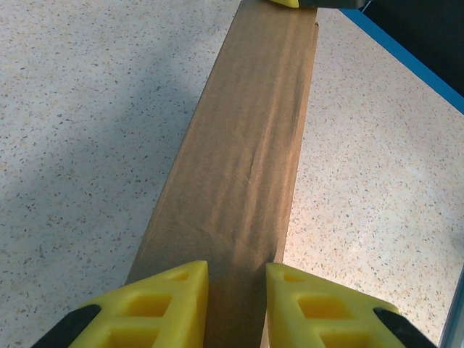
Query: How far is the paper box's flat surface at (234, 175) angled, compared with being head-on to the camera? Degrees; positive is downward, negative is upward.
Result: -29
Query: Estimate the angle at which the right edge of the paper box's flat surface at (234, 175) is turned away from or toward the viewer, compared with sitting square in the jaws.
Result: Away from the viewer by 2 degrees
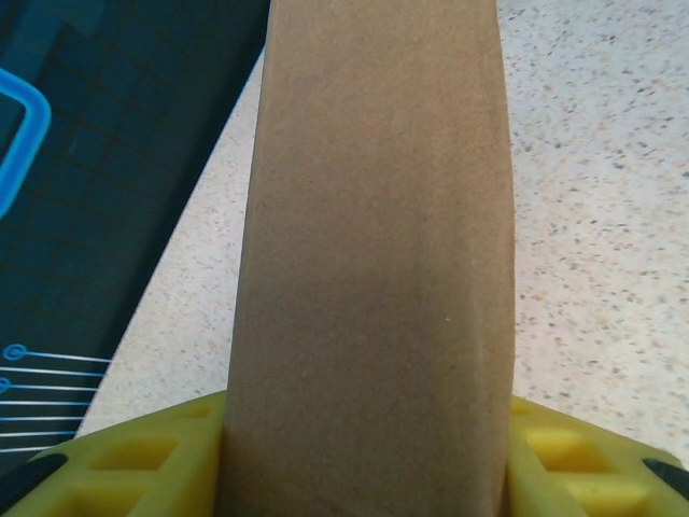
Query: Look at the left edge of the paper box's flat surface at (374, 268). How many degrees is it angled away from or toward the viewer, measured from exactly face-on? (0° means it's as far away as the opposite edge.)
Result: Away from the viewer by 4 degrees
